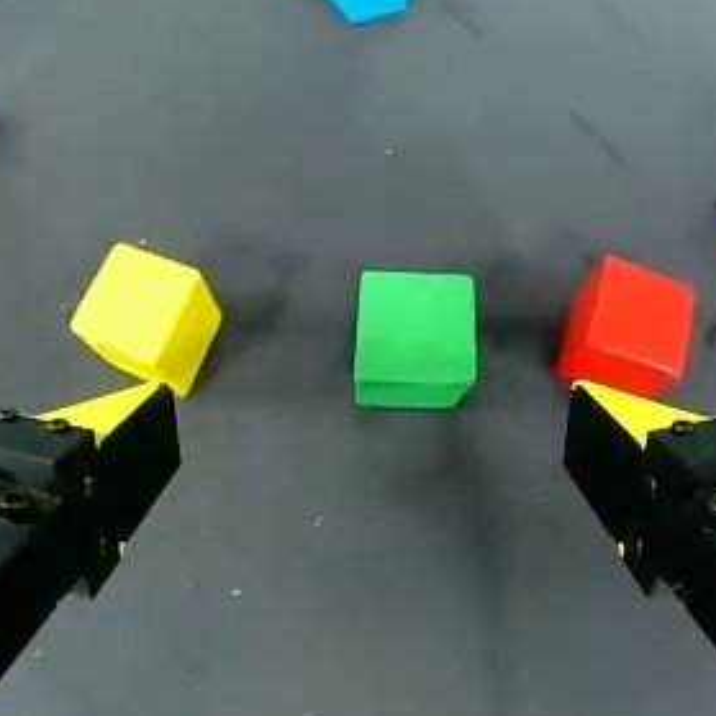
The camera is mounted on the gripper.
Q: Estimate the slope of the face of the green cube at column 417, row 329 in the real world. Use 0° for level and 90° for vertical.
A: 2 deg
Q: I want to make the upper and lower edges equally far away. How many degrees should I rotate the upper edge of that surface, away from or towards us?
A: Turn it 19 deg towards us
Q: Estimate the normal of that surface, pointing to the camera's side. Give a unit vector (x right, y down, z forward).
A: x=-0.01, y=-0.28, z=-0.96
